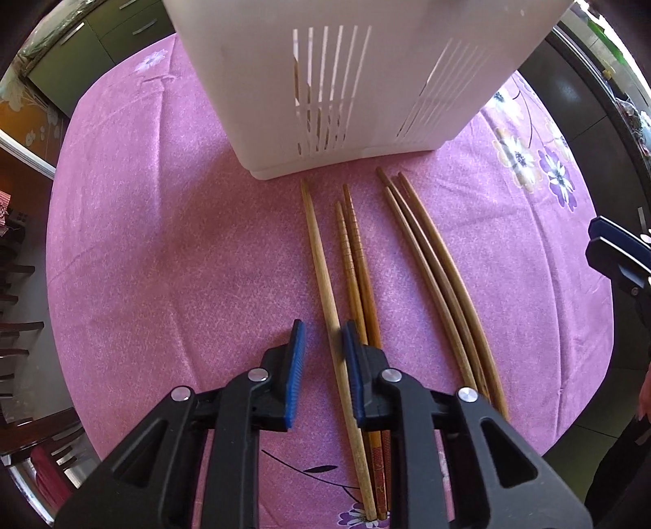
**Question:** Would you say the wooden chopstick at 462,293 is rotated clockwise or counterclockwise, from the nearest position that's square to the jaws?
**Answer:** Counterclockwise

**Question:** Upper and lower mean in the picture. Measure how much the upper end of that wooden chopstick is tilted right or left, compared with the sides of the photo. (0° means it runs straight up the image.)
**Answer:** 23° left

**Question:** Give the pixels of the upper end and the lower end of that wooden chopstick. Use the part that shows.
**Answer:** 397,173 and 503,421

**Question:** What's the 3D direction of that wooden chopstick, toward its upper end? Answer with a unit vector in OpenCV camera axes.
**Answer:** x=-0.46, y=-0.88, z=0.10

